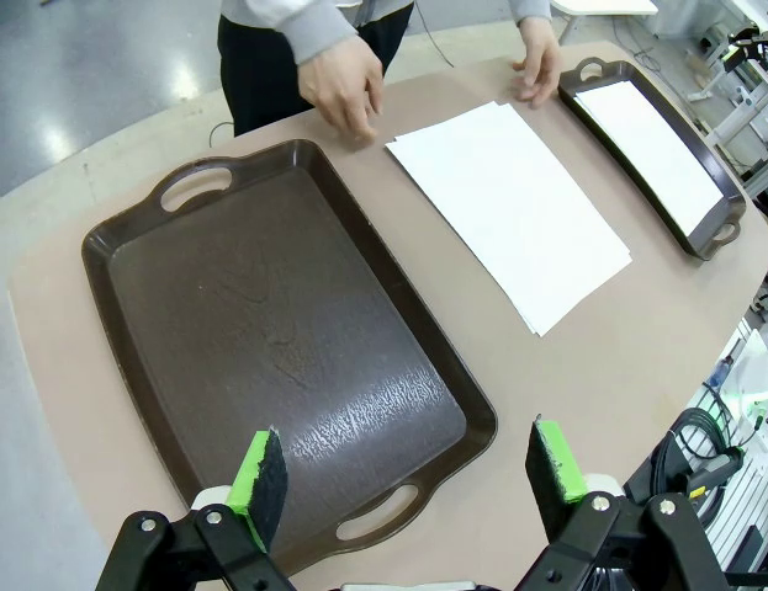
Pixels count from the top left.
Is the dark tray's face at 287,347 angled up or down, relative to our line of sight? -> Up
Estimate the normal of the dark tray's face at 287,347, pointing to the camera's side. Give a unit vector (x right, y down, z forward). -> x=0.18, y=-0.36, z=-0.91
